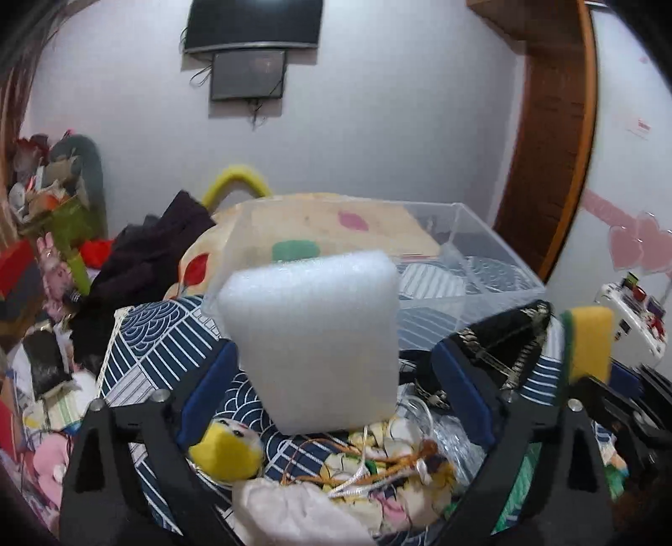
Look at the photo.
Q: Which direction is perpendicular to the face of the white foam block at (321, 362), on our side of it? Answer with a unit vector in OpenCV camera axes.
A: [0.09, 0.43, -0.90]
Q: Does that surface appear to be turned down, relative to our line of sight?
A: Yes
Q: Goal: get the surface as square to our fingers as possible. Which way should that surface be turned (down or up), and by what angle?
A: Turn it up by 10°
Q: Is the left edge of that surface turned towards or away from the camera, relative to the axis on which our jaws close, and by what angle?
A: Towards the camera by 5°
